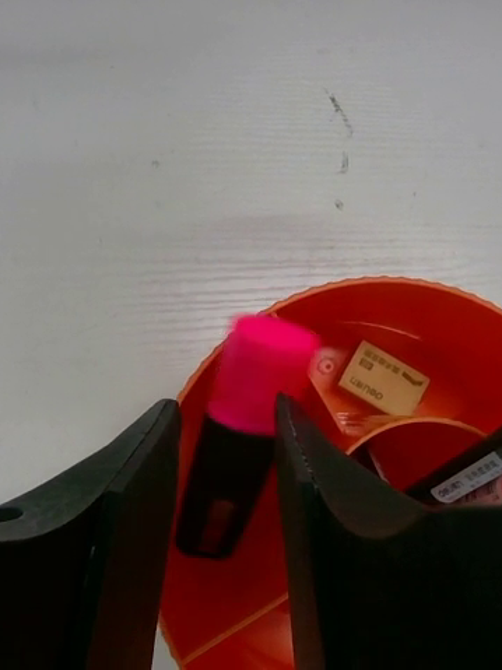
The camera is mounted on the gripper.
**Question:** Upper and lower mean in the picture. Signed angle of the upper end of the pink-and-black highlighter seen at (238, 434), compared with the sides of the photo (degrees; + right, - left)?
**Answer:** 16

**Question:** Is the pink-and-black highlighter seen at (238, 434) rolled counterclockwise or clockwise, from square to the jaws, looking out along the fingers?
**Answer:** clockwise

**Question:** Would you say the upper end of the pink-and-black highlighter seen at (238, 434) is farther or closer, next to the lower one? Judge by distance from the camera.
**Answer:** closer

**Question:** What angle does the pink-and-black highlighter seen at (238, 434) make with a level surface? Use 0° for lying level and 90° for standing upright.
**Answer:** 20°

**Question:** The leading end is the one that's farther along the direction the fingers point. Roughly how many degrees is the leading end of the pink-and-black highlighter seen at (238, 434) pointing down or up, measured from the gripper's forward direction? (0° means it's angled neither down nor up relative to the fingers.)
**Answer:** up by 52°

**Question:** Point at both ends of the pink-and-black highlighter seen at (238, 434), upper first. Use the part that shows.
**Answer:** (271, 317) and (202, 558)

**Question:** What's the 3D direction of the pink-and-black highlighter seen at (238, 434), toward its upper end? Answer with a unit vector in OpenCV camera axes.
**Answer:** x=0.26, y=-0.95, z=-0.19

